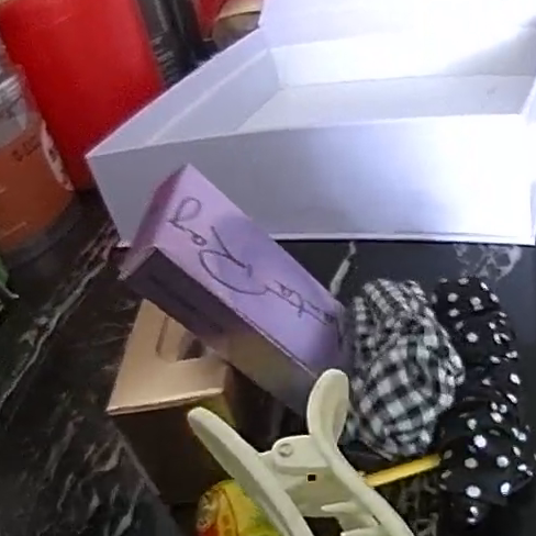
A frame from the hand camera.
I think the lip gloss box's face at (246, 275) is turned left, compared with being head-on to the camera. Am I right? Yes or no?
No.

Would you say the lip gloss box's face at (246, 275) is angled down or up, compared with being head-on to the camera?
Up.

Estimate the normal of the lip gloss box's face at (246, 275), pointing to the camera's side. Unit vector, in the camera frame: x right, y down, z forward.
x=0.69, y=-0.53, z=-0.50

